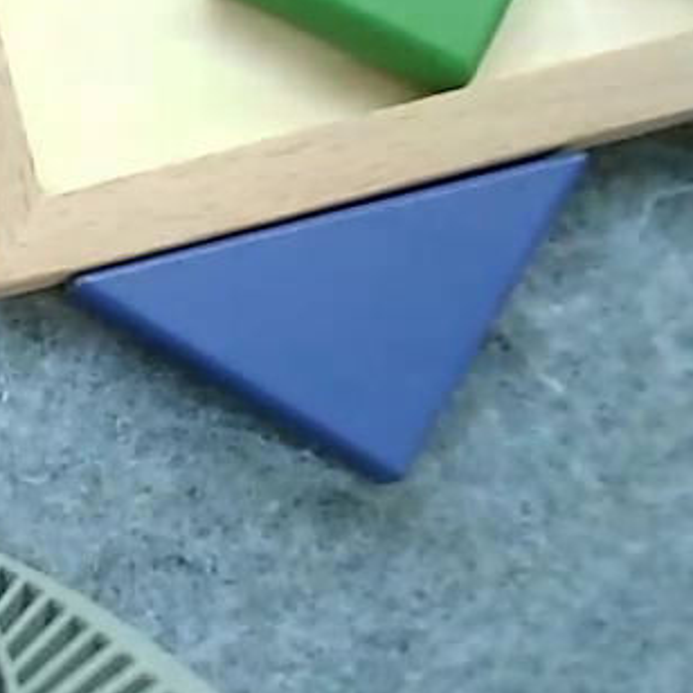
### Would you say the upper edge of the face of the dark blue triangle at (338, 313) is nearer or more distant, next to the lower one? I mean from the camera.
More distant.

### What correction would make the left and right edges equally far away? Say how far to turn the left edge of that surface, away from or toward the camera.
Turn it 16° away from the camera.

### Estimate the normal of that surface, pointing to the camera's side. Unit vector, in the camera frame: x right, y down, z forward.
(0.28, -0.14, -0.95)

